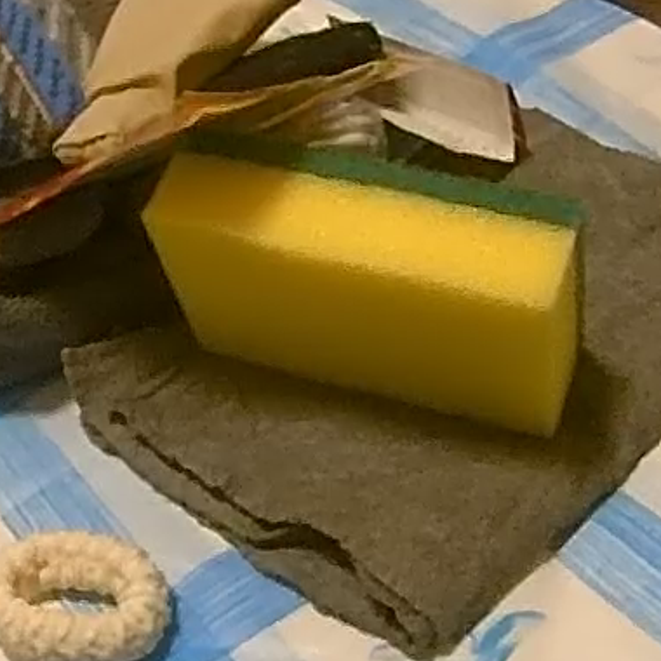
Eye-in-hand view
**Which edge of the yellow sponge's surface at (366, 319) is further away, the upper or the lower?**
The lower edge.

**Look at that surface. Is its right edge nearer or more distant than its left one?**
Nearer.

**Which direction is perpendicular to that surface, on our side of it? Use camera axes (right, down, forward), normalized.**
(-0.37, 0.77, -0.52)

